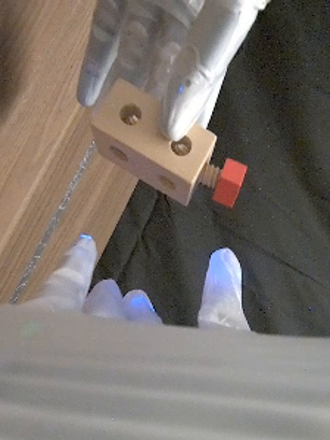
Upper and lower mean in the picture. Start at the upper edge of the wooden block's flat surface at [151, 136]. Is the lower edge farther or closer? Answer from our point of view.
Closer.

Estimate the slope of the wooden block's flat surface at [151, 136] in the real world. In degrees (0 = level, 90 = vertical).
87 degrees.

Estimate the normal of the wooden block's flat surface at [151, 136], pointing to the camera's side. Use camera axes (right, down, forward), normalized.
[0.02, -0.30, -0.95]

